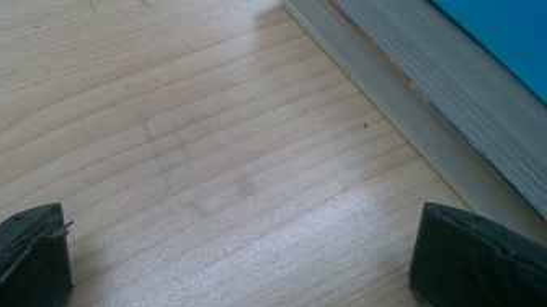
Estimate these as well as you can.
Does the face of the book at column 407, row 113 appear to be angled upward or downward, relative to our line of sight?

Down.

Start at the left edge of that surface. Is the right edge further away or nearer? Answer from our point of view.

Nearer.

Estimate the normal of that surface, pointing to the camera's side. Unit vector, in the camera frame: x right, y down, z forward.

x=-0.84, y=0.40, z=-0.36

